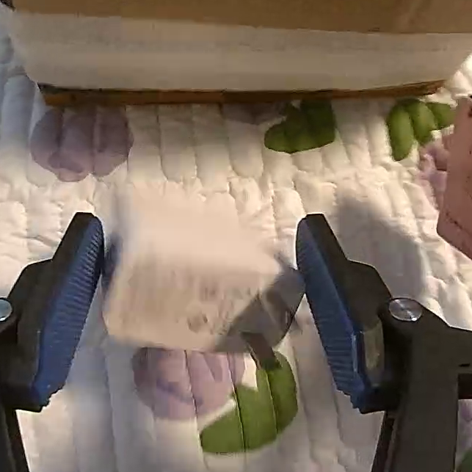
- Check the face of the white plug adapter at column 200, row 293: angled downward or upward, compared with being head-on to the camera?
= downward
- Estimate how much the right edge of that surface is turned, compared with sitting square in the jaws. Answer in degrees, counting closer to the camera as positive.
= -5
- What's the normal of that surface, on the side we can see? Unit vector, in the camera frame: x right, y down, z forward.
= [0.18, 0.15, -0.97]
